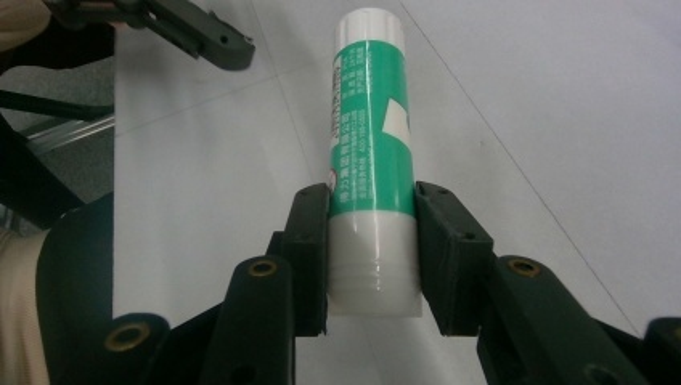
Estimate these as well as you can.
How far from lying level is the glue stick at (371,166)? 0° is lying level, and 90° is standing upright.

3 degrees

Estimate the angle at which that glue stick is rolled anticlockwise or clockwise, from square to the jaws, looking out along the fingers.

clockwise by 3 degrees

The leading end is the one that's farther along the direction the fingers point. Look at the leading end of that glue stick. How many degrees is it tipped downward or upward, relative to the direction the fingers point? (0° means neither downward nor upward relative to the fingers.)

upward by 49 degrees

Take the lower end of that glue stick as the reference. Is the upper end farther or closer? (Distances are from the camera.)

farther

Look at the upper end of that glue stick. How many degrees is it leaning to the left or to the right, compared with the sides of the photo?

0 degrees

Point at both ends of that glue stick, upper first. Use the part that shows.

(372,8) and (370,315)

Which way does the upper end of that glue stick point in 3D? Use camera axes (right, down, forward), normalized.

(0.04, -0.92, 0.40)

